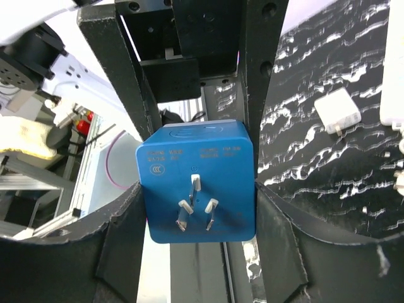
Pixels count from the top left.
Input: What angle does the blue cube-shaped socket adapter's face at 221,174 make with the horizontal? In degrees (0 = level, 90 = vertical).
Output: 55°
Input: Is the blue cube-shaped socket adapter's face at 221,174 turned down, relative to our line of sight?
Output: yes
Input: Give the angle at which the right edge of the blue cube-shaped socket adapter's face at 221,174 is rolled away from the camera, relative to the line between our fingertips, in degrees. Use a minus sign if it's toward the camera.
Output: -2
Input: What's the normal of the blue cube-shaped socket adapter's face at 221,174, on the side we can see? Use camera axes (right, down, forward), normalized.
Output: [-0.04, 0.22, -0.98]
